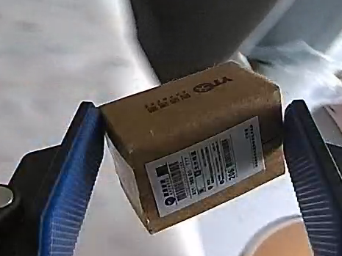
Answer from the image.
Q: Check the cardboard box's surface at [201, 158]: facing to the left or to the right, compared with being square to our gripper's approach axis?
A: right
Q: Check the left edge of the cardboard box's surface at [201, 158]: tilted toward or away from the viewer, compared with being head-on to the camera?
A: toward
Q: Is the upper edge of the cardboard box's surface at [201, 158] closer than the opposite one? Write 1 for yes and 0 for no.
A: 1
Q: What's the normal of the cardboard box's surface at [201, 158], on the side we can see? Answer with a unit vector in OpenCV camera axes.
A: [0.37, 0.46, -0.81]
